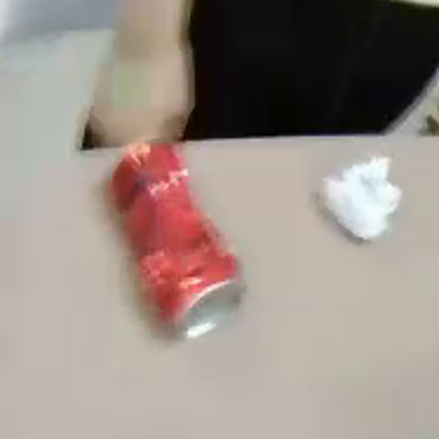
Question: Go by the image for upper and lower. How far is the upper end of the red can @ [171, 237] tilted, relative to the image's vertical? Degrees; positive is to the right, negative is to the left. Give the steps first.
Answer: Ends: upper [133, 146]; lower [213, 328]
Result: -24

